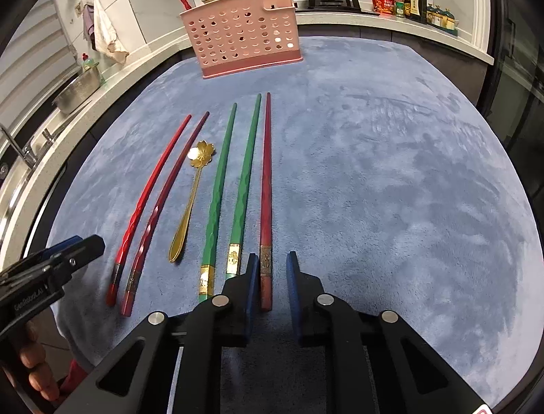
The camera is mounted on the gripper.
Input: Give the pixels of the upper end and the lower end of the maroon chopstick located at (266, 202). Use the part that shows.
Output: (268, 92) and (265, 311)
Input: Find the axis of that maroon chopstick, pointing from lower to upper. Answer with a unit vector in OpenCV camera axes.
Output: x=-0.01, y=-0.84, z=0.55
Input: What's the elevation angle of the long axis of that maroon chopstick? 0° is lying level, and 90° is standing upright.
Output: 1 degree.
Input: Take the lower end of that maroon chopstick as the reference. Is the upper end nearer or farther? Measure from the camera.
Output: Farther.
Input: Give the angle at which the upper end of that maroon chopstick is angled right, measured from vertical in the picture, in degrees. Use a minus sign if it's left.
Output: 1
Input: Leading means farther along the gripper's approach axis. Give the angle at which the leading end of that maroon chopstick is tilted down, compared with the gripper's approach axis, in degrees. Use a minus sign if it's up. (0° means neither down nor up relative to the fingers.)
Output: -42
